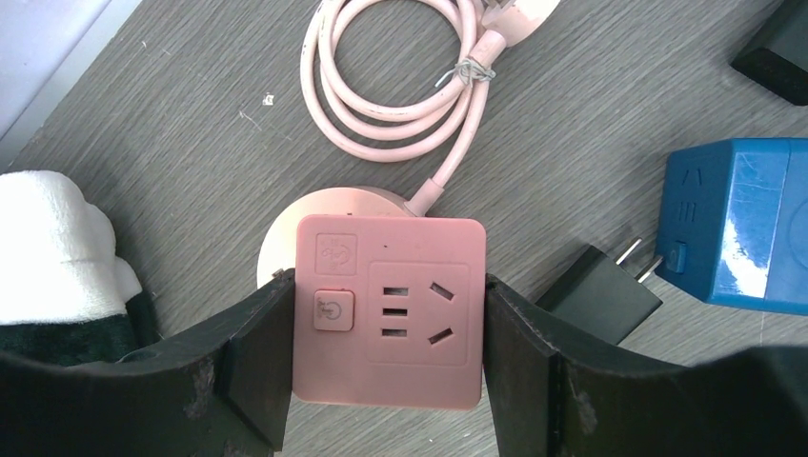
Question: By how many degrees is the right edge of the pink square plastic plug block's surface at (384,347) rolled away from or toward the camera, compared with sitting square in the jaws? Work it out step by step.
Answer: Normal (right, down, forward): x=-0.05, y=-0.05, z=-1.00
Line between the fingertips: x=1.00, y=0.00, z=0.02
Result: 4° toward the camera

